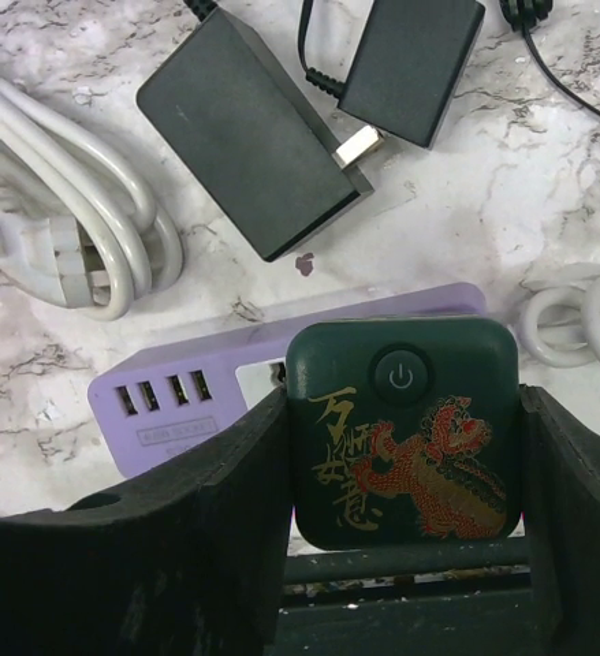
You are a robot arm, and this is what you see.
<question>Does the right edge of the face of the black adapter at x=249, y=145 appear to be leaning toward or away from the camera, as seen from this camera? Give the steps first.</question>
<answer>Normal (right, down, forward): (-0.29, 0.29, -0.91)
Result: toward the camera</answer>
